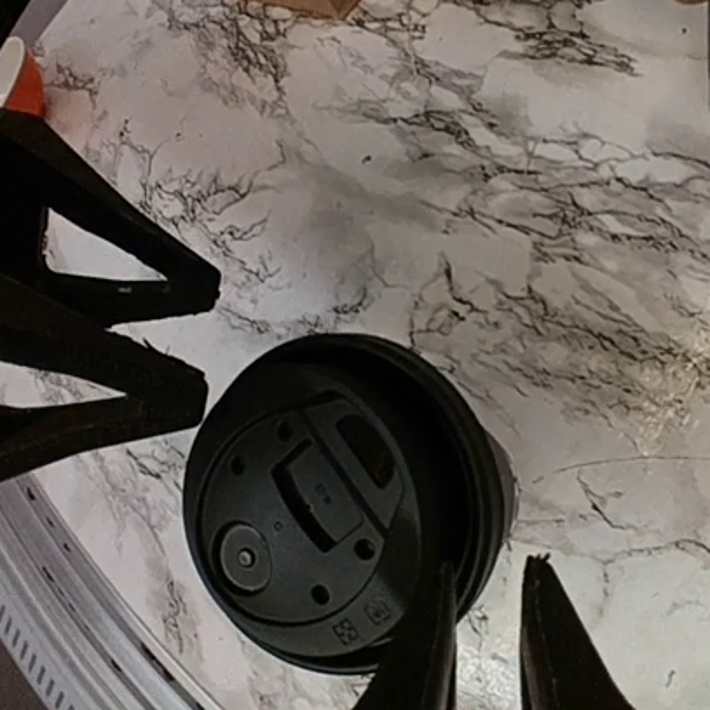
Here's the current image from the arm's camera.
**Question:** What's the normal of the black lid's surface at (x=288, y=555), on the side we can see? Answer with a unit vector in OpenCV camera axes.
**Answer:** x=-0.49, y=-0.14, z=-0.86

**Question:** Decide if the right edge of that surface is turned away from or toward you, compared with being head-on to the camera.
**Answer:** toward me

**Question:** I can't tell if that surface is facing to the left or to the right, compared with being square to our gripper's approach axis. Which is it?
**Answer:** to the left

